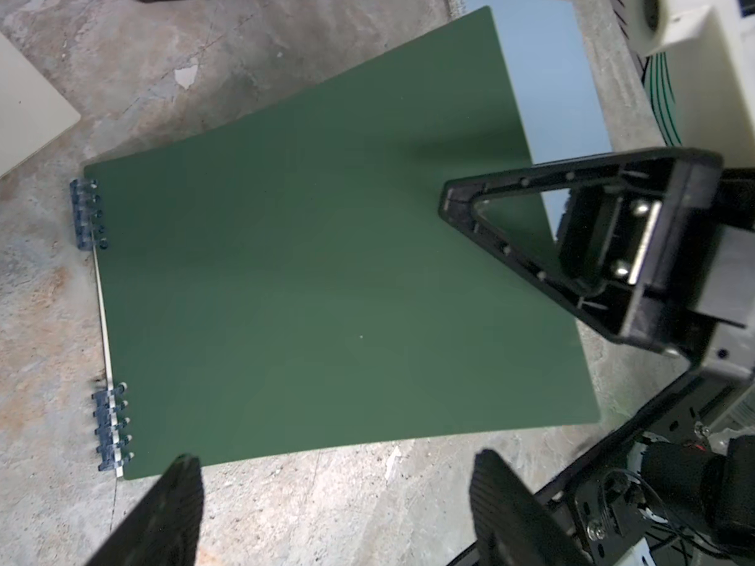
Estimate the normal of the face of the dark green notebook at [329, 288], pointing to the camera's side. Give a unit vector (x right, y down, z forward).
x=-0.29, y=0.02, z=-0.96

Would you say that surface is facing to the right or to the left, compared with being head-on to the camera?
Left

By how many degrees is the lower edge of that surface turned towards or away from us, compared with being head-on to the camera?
2° away

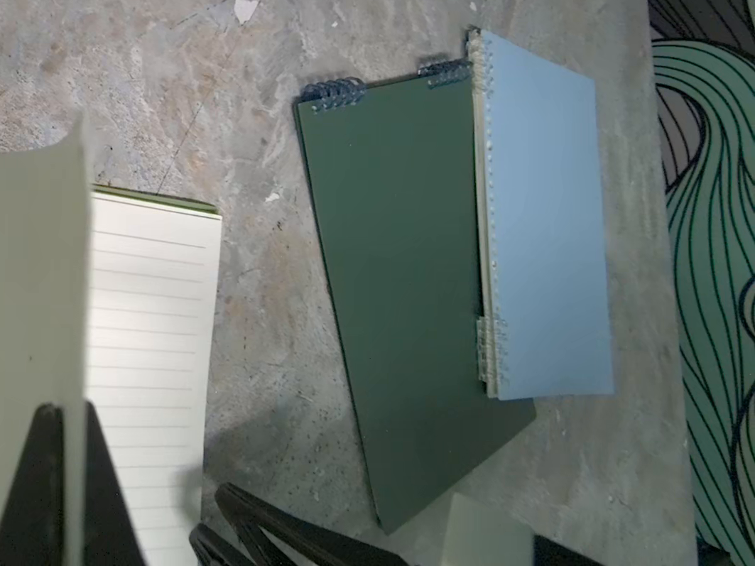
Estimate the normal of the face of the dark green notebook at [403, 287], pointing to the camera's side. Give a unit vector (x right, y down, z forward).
x=0.80, y=0.09, z=-0.59

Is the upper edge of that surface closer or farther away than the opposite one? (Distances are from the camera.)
Closer

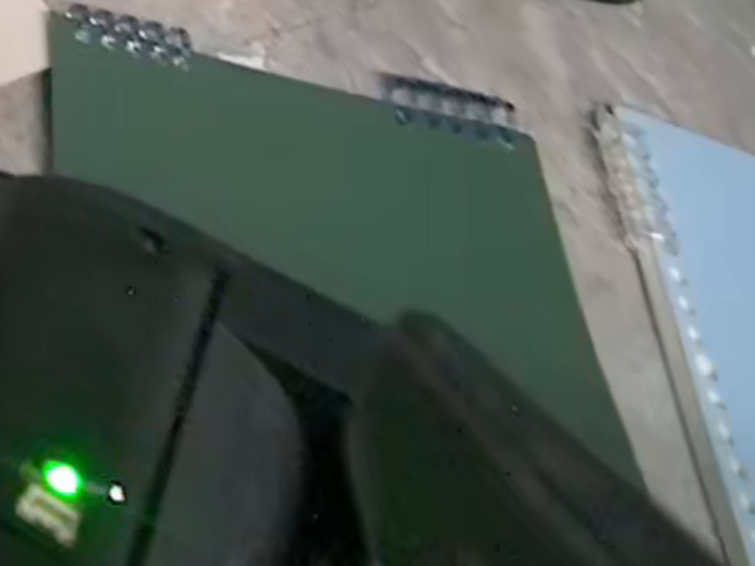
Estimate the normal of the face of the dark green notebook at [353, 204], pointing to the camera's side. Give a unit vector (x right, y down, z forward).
x=0.53, y=-0.40, z=-0.75

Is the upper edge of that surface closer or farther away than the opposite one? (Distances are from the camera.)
Farther away

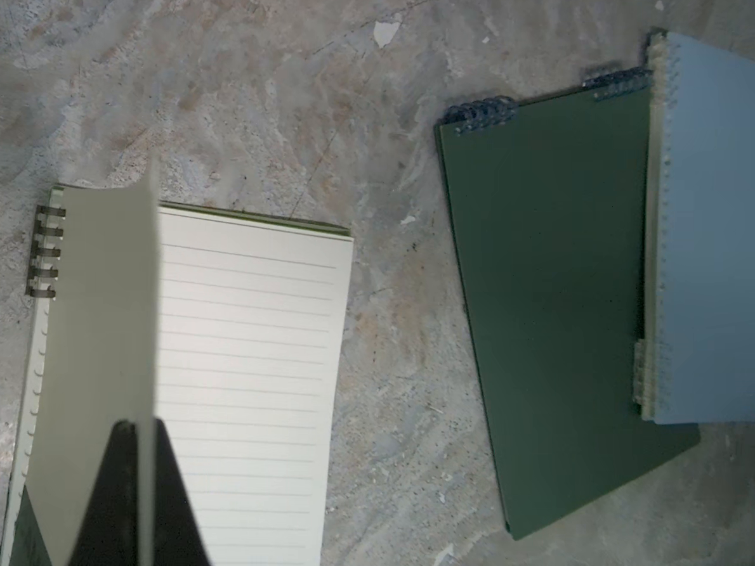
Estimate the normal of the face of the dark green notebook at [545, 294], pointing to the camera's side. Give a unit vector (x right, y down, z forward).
x=0.64, y=0.15, z=-0.75

